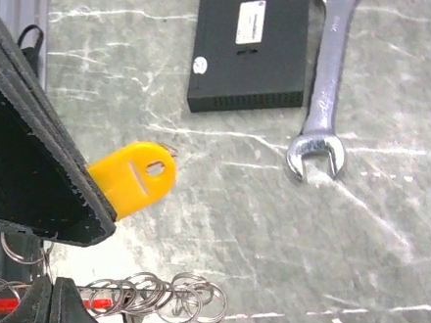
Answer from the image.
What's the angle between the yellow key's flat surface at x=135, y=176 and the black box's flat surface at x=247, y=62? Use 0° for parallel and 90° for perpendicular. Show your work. Normal (right, down, forward): (0.36, 0.34, -0.87)
Other normal: (-0.11, -0.42, -0.90)
Result: 53°
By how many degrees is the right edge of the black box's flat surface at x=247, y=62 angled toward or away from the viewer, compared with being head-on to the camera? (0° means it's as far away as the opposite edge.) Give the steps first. Normal (right, down, forward): (-0.11, -0.42, -0.90)
Result: 5° toward the viewer
